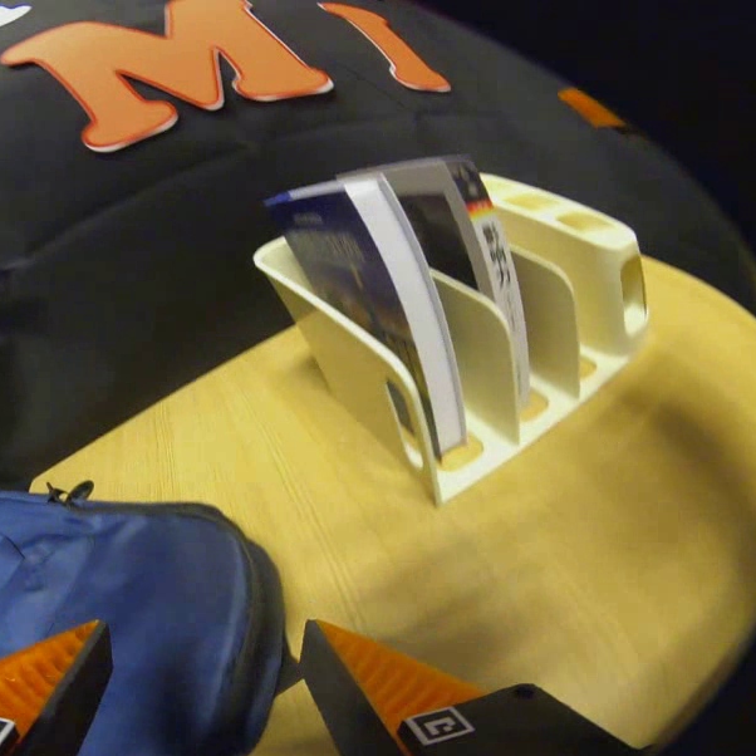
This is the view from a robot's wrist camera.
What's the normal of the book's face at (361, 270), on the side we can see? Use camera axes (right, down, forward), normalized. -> (-0.84, 0.42, -0.33)
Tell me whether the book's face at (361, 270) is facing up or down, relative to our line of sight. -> down
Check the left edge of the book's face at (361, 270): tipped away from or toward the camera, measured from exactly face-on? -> away
